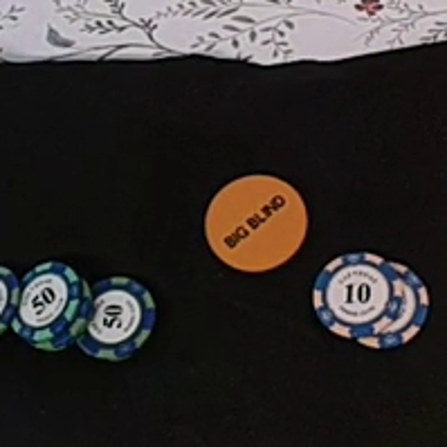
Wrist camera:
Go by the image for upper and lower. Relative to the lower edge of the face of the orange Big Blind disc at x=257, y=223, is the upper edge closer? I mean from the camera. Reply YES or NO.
NO

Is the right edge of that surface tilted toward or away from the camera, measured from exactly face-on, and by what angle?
8 deg toward.

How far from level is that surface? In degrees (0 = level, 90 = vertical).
1 deg.

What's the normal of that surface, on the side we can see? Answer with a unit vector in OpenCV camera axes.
[-0.16, -0.45, -0.88]

